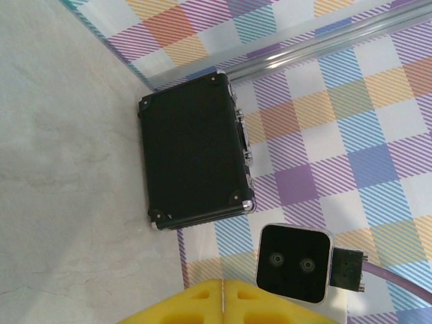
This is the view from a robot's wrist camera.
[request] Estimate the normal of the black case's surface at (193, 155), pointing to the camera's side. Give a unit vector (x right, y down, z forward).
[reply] [-0.34, -0.27, -0.90]
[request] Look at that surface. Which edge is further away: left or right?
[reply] Left.
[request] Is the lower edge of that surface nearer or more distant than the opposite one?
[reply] Nearer.
